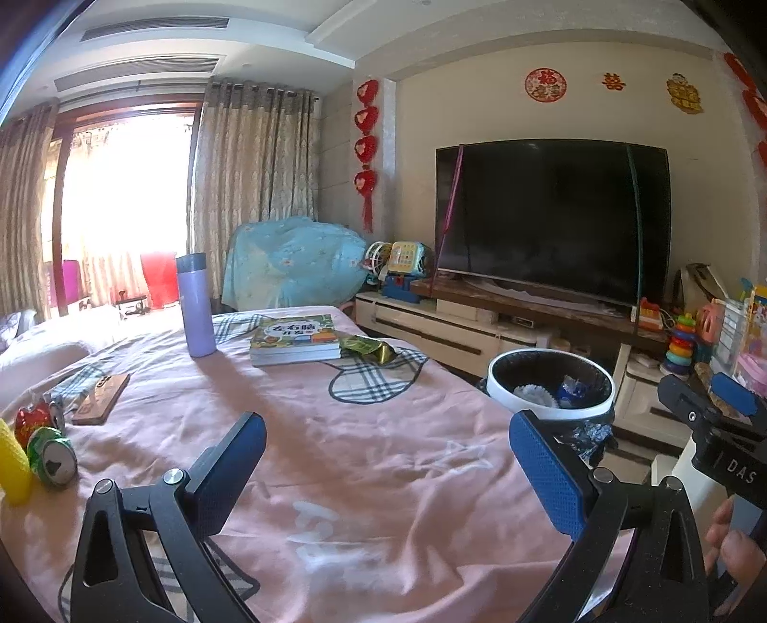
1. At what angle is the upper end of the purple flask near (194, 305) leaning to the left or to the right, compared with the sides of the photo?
8 deg to the left
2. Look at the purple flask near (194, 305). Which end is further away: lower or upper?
the lower end
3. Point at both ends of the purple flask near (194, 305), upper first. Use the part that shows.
(189, 254) and (204, 356)
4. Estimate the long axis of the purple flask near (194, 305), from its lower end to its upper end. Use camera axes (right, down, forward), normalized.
(-0.03, -0.97, -0.23)
